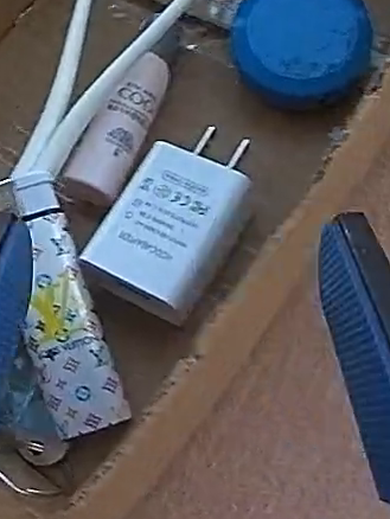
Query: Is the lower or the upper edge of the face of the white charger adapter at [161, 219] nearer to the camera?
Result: the lower edge
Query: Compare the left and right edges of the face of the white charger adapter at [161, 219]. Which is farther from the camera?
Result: the left edge
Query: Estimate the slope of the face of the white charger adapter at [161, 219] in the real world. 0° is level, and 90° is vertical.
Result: 4°
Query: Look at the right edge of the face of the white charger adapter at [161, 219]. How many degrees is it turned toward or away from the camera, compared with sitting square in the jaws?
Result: toward the camera by 10°
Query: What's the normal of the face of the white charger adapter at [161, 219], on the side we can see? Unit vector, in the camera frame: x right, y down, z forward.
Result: x=-0.14, y=-0.37, z=-0.92
